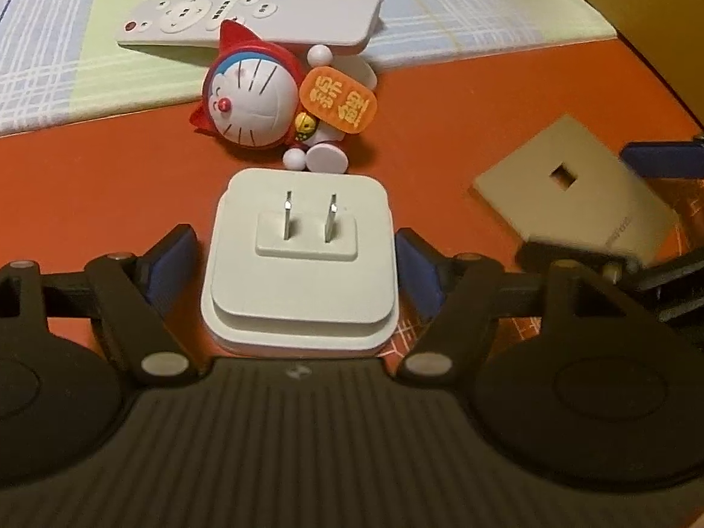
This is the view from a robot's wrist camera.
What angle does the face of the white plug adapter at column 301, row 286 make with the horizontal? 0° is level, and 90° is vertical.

7 deg

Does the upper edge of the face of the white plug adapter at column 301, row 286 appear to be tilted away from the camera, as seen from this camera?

yes

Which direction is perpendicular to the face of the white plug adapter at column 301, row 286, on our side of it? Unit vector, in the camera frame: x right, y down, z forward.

[0.14, -0.51, -0.85]

